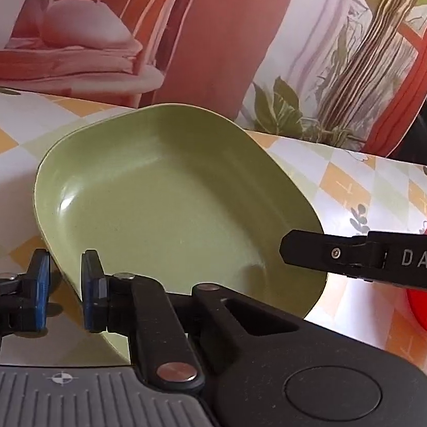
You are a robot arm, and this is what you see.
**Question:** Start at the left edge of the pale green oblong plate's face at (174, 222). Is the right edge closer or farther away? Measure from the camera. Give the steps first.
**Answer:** Normal (right, down, forward): x=0.44, y=-0.49, z=-0.75
Result: Farther away.

